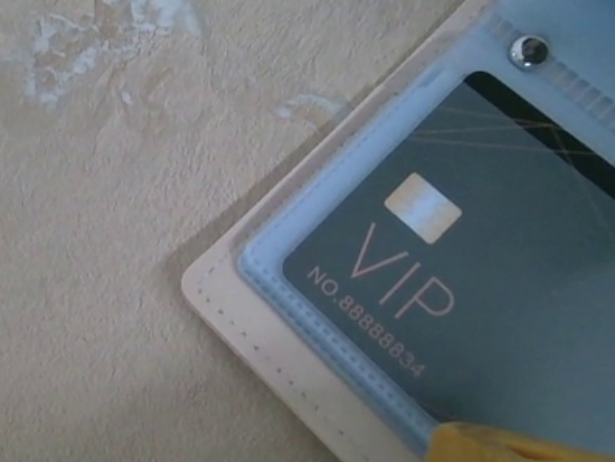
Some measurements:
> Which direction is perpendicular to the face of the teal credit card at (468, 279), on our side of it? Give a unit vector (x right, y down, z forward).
(0.23, -0.18, -0.96)
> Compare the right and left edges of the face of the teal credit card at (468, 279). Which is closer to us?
left
